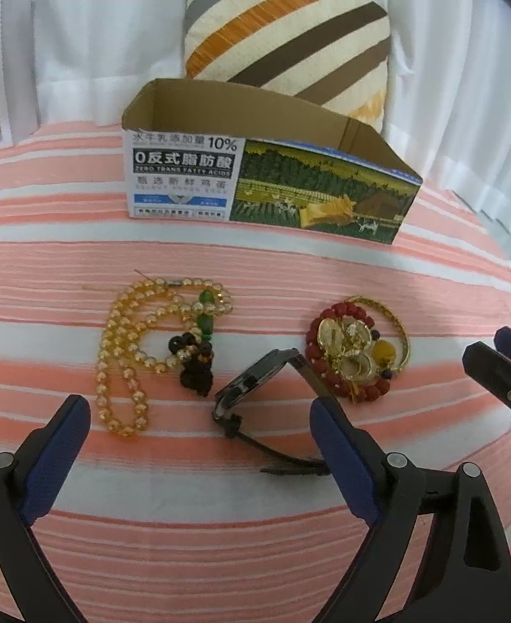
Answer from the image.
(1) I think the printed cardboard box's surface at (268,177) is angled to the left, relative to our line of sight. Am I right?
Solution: no
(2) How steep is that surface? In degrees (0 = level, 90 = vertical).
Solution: 88°
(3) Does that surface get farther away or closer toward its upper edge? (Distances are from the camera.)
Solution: closer
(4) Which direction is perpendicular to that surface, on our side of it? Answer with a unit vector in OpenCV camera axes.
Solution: (0.14, 0.80, -0.58)
